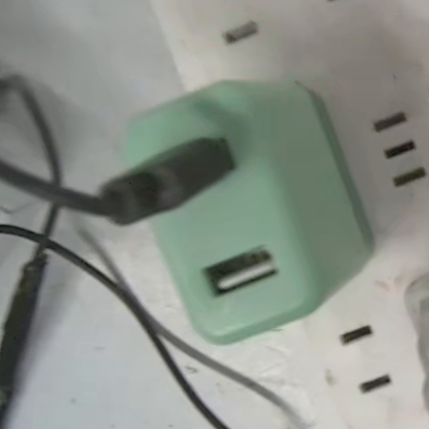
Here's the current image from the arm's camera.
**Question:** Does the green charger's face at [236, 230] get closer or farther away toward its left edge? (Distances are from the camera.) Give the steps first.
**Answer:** Normal (right, down, forward): x=-0.35, y=0.12, z=-0.93
Result: farther away

